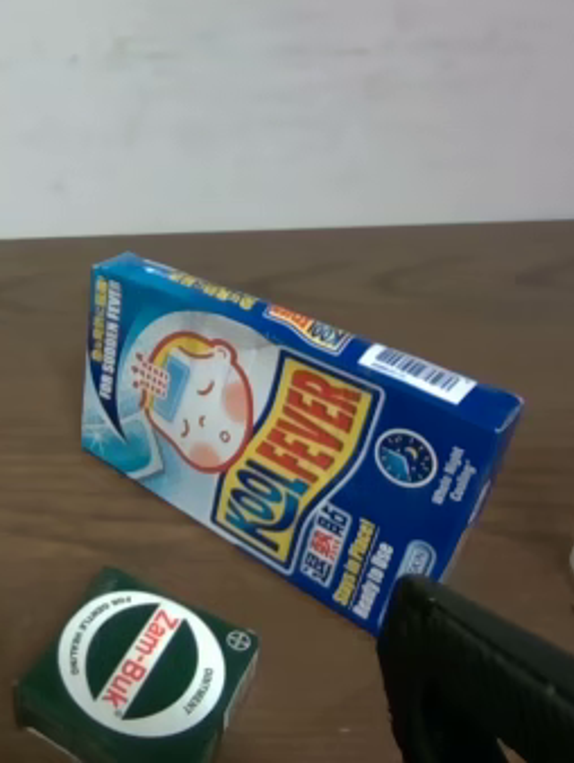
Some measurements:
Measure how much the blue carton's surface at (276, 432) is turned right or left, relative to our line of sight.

32° left

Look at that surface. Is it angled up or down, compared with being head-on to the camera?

down

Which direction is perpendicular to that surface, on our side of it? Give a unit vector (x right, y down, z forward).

[-0.48, 0.31, -0.82]

